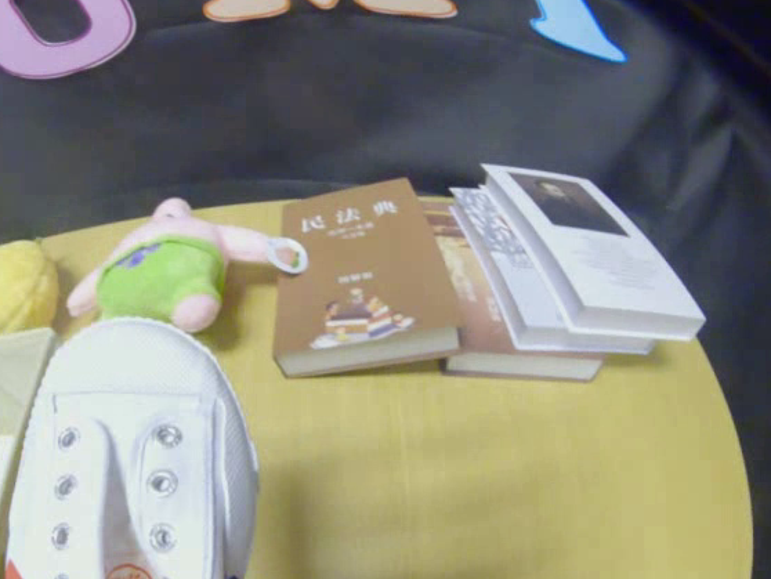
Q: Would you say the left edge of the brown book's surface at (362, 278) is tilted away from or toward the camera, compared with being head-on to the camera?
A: Away.
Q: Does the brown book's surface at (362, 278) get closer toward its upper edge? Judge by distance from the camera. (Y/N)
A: N
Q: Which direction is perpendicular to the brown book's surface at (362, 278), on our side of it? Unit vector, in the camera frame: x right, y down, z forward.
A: [-0.20, -0.70, -0.68]
